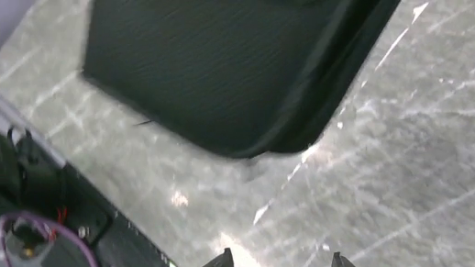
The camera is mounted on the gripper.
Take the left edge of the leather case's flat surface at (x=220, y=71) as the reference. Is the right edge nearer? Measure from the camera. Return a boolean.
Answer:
True
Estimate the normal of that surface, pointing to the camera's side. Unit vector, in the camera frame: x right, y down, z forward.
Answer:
[-0.34, 0.21, -0.92]
